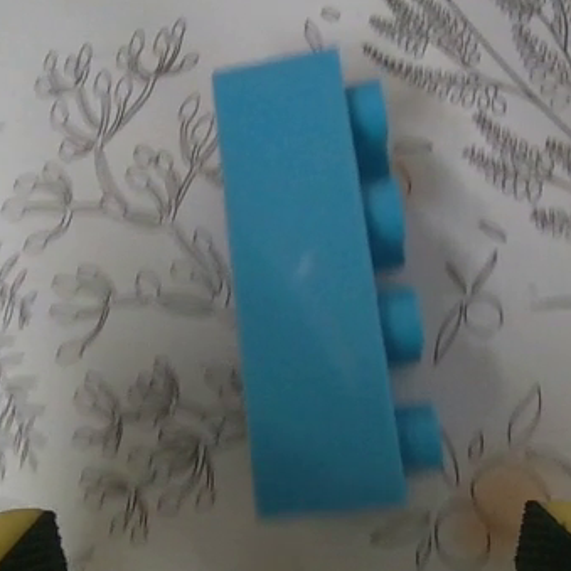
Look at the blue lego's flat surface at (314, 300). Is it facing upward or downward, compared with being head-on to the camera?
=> up
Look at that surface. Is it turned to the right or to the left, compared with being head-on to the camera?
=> left
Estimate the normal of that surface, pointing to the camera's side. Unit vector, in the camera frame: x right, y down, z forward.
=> (-0.22, -0.20, -0.95)
